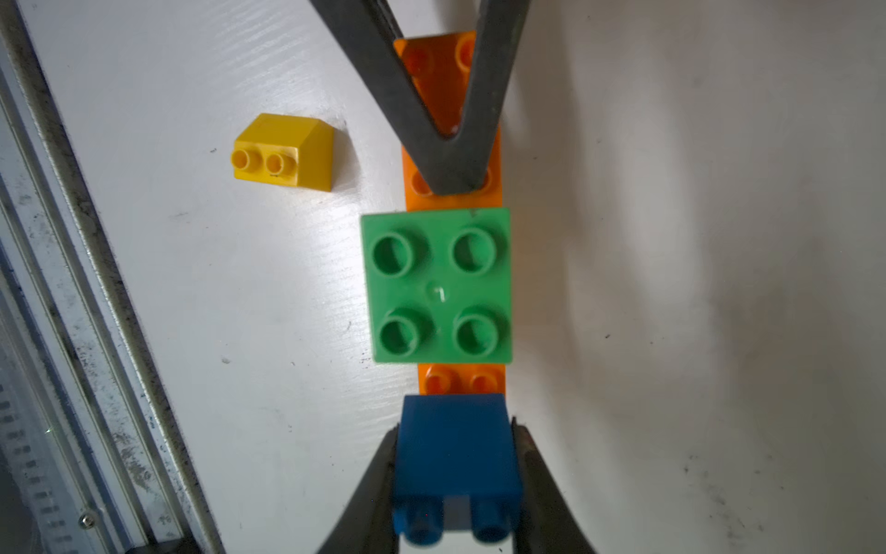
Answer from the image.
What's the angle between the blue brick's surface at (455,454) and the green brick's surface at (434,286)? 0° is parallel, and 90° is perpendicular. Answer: 74 degrees
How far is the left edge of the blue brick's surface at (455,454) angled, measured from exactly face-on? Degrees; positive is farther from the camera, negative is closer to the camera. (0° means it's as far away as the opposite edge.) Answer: 1
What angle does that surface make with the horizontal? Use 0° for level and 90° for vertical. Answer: 70 degrees
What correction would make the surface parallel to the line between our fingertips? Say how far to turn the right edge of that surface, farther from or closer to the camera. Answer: turn it farther from the camera by 2 degrees
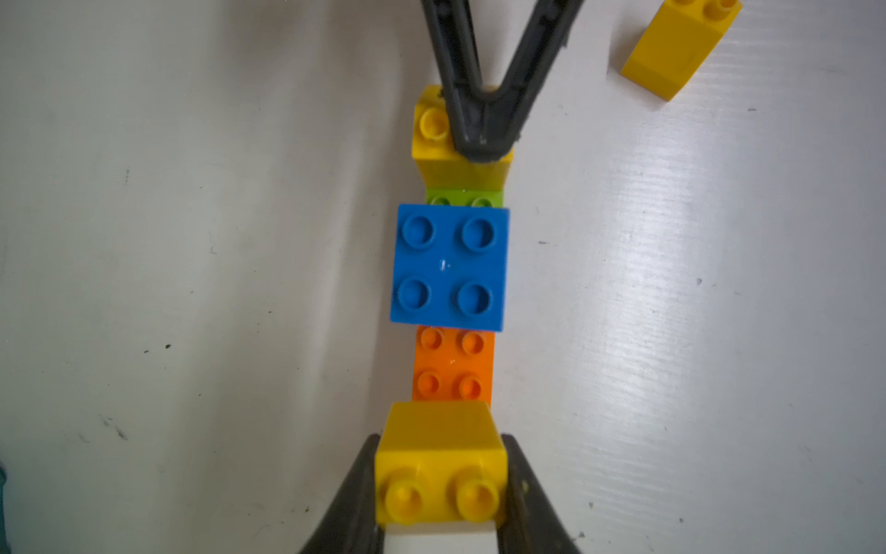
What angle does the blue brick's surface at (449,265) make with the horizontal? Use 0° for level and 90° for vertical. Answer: 7 degrees
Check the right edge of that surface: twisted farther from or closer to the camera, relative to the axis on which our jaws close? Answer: closer to the camera
